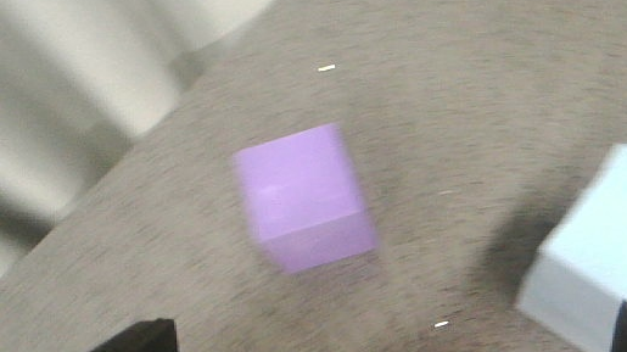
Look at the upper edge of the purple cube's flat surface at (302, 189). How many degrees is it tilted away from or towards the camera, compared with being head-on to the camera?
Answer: 26 degrees away from the camera.
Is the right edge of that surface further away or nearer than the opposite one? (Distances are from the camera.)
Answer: Nearer.
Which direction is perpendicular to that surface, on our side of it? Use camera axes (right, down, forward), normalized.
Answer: (-0.21, -0.45, -0.87)
